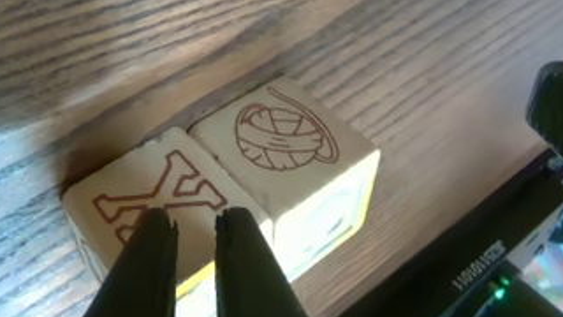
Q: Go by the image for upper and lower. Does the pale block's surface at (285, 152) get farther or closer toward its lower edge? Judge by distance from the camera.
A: Closer.
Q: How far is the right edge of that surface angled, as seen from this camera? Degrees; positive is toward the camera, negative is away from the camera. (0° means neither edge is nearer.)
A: -8
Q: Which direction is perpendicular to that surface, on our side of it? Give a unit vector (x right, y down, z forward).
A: x=0.11, y=-0.61, z=-0.78
